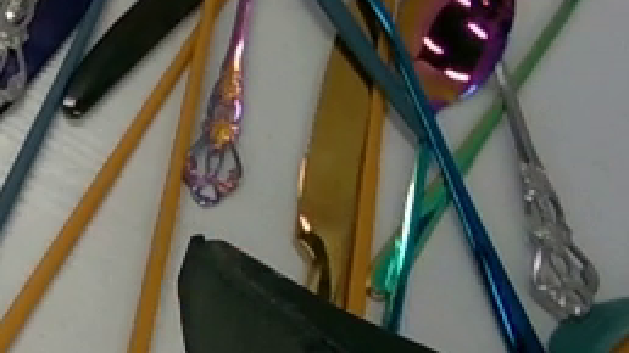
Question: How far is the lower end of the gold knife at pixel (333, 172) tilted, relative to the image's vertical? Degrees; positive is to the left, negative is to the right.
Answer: 7

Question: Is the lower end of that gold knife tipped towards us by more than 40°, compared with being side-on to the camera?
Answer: No

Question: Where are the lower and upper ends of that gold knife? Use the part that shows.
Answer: (317, 301) and (349, 43)

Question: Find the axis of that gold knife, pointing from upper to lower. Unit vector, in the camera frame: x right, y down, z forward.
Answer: [-0.12, 0.95, -0.30]

